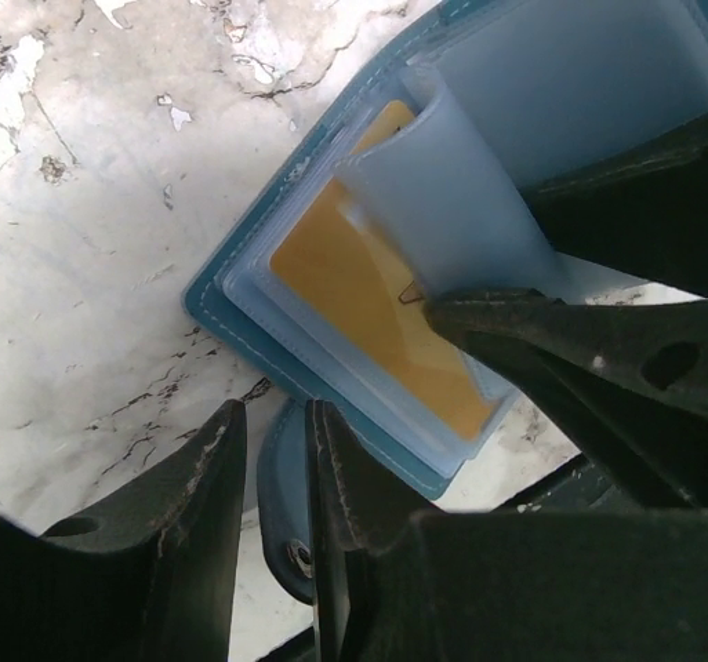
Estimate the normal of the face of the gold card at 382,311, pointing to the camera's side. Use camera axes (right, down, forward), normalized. x=0.38, y=0.30, z=-0.87
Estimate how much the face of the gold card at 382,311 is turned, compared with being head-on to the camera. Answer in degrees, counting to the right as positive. 26
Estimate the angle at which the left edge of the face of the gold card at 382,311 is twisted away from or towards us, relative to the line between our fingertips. 18° towards
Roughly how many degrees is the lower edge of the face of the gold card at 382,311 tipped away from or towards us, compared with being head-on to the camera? 18° away
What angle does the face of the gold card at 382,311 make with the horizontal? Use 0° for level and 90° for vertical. 9°
